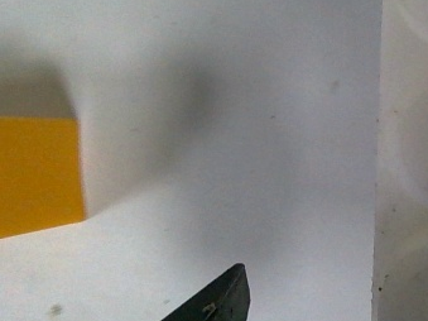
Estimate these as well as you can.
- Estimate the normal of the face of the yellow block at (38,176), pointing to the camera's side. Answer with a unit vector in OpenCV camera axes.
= (0.84, -0.02, -0.54)
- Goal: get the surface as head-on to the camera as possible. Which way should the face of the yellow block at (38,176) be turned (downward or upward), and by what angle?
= 0 deg
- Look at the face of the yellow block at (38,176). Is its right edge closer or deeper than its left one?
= deeper
